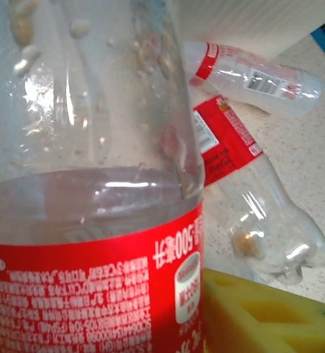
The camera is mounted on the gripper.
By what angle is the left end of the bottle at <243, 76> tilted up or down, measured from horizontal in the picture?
up by 20 degrees
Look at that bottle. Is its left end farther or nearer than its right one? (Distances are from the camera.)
nearer
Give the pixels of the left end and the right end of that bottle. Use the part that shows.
<179, 53> and <315, 103>
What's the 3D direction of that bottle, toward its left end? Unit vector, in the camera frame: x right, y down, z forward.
(-0.90, -0.30, -0.32)
